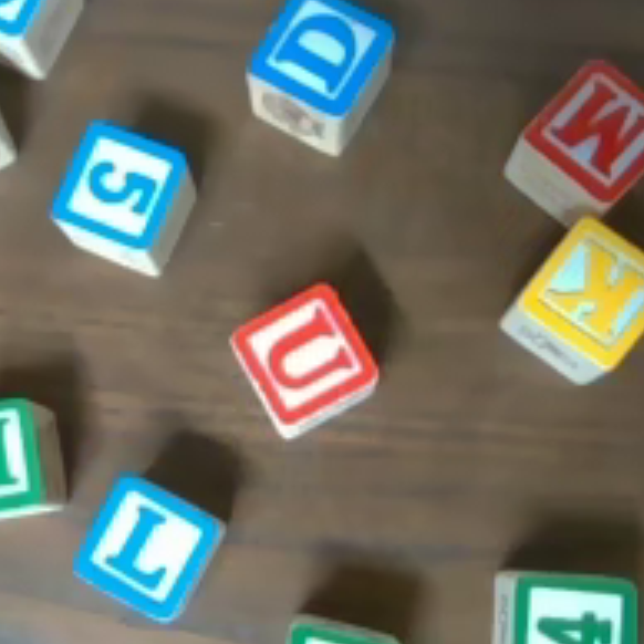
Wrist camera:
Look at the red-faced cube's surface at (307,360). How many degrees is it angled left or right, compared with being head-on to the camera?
1 degree left
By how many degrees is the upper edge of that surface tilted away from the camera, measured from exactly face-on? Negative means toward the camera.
7
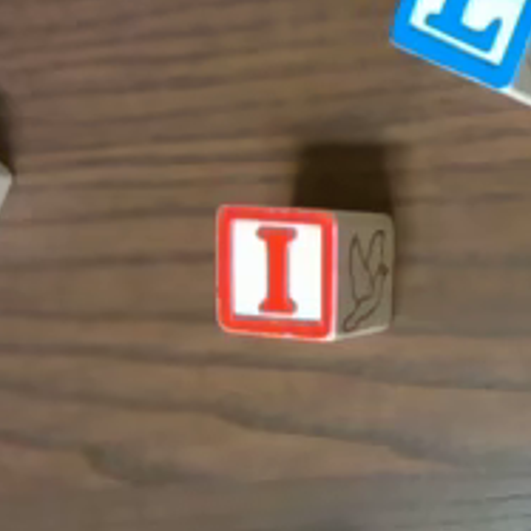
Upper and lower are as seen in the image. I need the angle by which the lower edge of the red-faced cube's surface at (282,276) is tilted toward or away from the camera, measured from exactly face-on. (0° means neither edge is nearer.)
3 degrees away
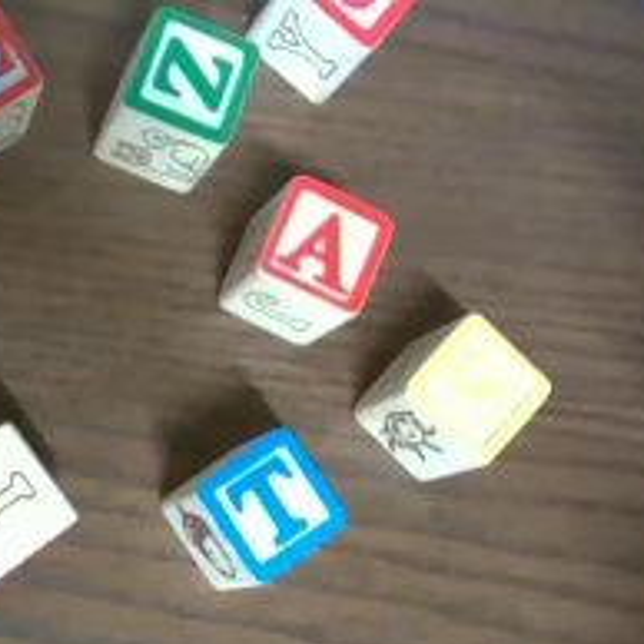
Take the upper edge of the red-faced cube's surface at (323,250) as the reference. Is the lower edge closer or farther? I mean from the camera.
Closer
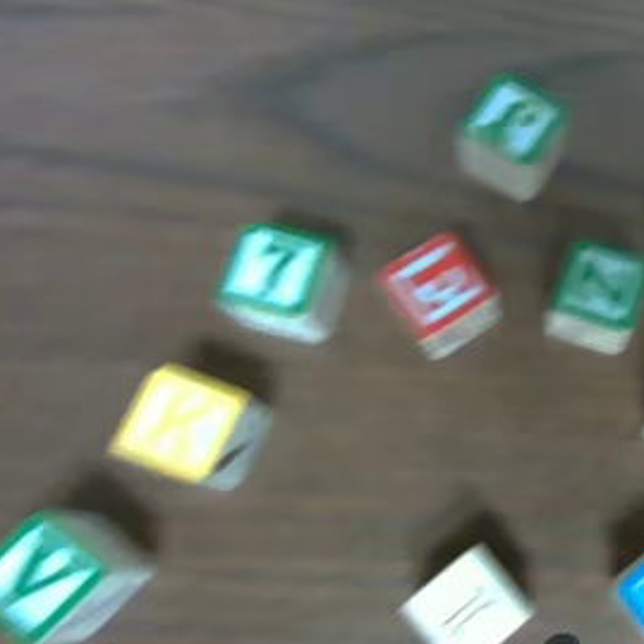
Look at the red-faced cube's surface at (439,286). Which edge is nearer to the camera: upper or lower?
Lower
